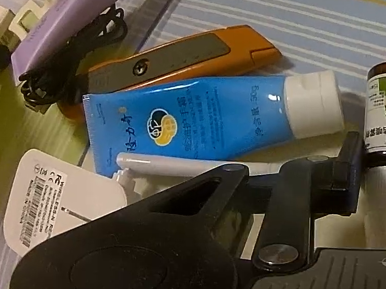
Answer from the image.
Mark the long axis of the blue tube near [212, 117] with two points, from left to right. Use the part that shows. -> [85, 126] and [340, 104]
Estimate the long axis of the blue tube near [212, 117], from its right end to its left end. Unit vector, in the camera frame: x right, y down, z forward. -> (-0.84, 0.06, 0.54)
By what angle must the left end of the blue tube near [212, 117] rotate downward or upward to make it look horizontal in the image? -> Turn it up by 5°.
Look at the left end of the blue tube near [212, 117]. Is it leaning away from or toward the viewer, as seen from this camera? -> Away.
